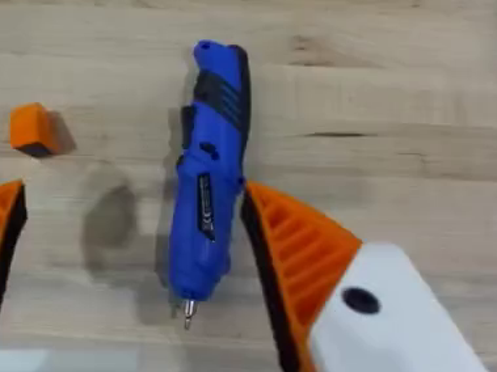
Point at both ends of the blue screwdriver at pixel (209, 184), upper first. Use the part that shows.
(231, 42) and (186, 328)

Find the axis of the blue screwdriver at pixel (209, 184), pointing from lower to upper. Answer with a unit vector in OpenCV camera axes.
[0.15, -0.99, 0.09]

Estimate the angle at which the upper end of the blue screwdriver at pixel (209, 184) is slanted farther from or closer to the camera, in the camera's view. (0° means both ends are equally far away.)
farther by 5 degrees

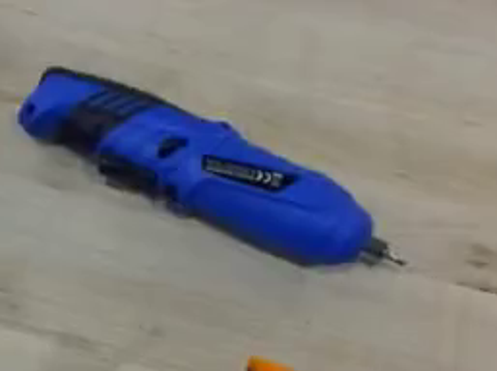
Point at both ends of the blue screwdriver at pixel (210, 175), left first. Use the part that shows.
(29, 88) and (400, 267)

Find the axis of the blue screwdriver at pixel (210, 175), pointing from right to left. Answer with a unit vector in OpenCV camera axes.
[-0.89, -0.45, 0.03]

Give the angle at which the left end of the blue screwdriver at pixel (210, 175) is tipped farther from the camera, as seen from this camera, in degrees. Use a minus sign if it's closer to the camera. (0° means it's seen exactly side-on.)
5

